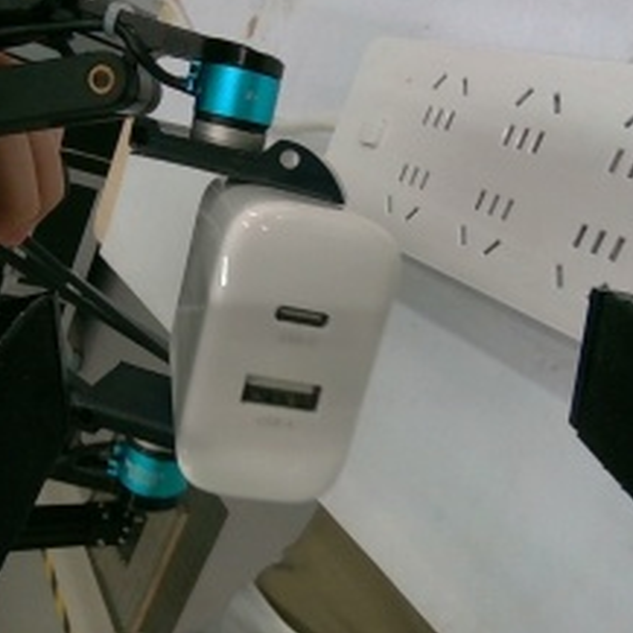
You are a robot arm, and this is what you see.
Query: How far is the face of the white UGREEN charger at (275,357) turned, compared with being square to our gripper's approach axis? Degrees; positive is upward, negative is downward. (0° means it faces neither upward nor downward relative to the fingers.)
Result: 2
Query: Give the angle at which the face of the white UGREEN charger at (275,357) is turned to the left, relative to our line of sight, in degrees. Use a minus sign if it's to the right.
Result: -4
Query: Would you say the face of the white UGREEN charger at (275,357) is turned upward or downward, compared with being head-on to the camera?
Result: Downward.
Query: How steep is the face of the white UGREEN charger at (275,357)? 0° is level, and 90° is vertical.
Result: 61 degrees.
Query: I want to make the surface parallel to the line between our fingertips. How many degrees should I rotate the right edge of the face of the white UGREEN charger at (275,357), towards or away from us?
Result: Turn it 2 degrees towards us.
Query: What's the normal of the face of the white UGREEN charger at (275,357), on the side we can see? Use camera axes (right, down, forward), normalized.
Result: x=0.13, y=0.32, z=-0.94
